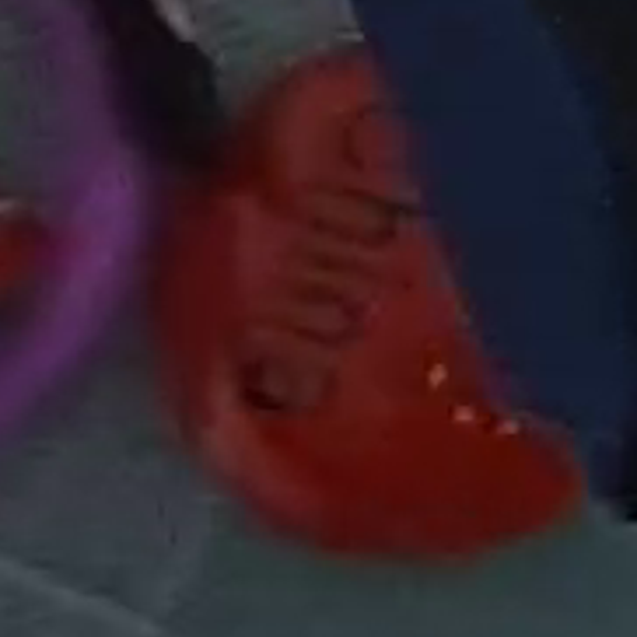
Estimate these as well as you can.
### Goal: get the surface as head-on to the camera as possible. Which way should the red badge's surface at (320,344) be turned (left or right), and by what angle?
turn it 7° right

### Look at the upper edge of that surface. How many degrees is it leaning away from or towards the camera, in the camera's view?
2° away

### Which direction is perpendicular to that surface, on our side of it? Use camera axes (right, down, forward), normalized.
(-0.13, -0.05, -0.99)

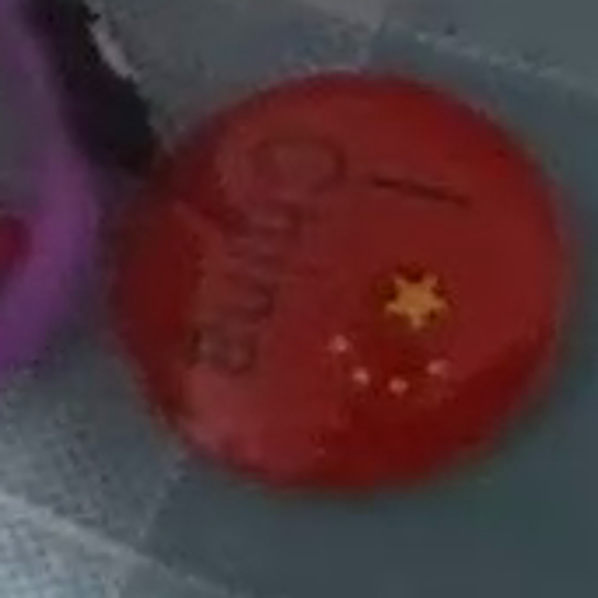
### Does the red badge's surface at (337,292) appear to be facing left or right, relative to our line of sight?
left

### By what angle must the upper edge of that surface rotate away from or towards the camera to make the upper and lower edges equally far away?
turn it 9° towards the camera

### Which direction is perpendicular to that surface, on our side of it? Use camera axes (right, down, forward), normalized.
(-0.24, -0.15, -0.96)

